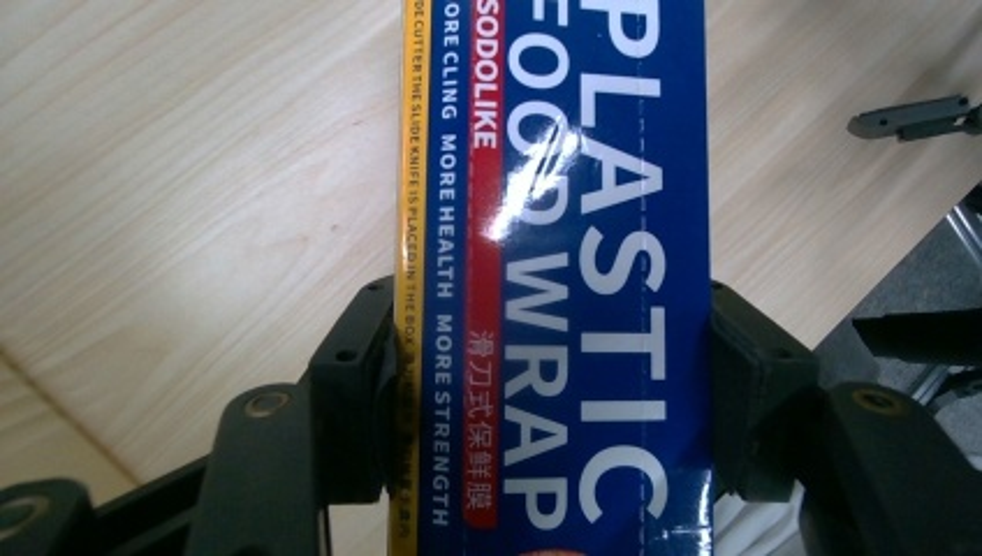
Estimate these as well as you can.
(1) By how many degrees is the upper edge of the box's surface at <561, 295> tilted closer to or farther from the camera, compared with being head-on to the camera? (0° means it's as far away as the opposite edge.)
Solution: 3 degrees farther
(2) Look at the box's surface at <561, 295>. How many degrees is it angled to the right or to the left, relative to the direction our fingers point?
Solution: 3 degrees right
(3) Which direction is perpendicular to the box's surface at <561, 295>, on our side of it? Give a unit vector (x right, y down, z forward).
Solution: [0.05, -0.09, -0.99]
